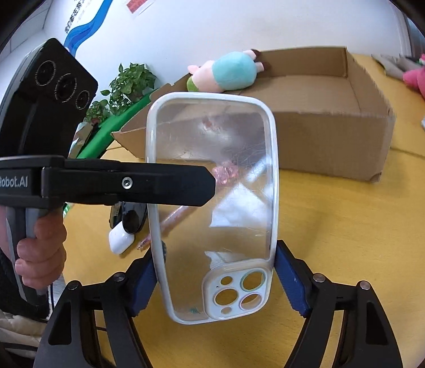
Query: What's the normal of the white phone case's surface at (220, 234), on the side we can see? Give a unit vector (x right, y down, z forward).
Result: (0.18, -0.02, -0.98)
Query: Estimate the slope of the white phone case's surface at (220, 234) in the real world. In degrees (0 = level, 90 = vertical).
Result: 51 degrees
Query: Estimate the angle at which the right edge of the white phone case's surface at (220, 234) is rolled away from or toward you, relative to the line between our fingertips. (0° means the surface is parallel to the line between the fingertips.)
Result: 12 degrees away from me
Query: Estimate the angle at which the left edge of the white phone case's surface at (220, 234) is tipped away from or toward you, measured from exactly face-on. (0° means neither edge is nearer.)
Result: 14 degrees toward me
